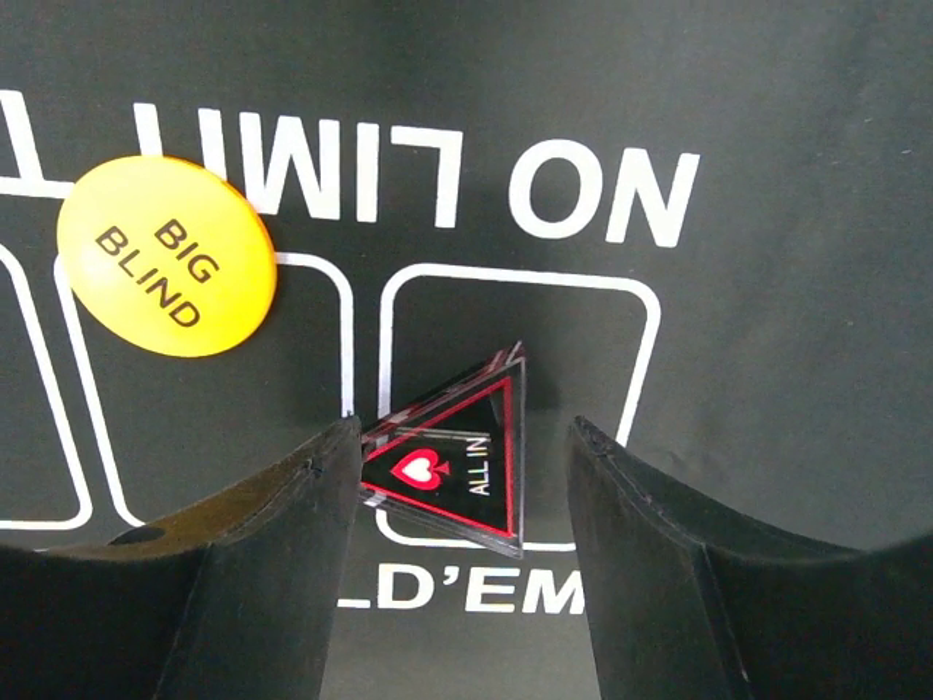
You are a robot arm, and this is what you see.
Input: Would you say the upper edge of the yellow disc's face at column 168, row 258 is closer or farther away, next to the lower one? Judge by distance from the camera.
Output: Closer.
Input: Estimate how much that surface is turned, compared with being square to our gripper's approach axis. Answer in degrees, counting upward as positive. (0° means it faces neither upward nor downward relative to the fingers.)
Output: 23
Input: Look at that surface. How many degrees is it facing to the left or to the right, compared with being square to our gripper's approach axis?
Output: To the right by 3 deg.
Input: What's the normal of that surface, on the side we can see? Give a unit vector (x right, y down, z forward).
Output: [0.05, 0.44, -0.90]
